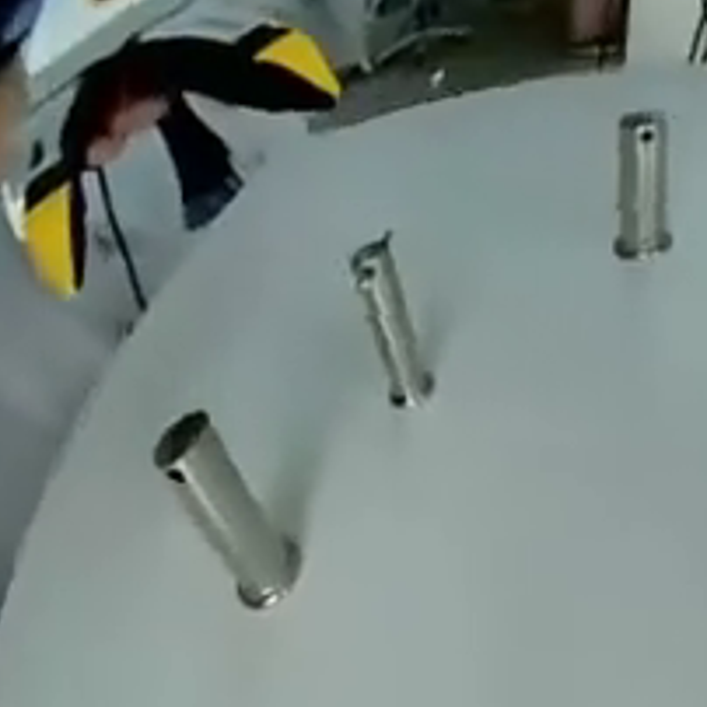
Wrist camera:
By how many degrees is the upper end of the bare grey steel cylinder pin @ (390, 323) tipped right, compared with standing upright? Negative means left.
-1
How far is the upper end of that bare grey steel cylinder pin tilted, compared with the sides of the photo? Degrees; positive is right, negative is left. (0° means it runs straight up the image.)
-18
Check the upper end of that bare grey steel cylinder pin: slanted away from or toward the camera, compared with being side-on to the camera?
toward the camera
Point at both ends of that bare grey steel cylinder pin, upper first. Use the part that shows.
(367, 243) and (417, 402)
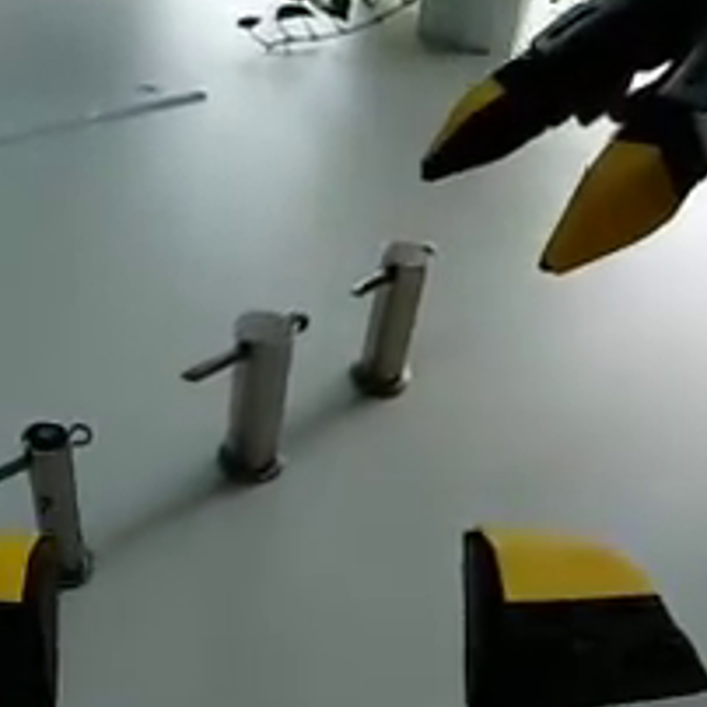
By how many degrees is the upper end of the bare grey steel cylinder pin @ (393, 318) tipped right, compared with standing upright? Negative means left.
-1
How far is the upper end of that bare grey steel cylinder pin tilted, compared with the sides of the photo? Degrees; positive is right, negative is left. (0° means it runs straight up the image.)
11
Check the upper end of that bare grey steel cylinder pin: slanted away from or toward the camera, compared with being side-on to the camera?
toward the camera
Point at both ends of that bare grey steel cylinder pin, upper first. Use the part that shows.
(407, 240) and (377, 396)
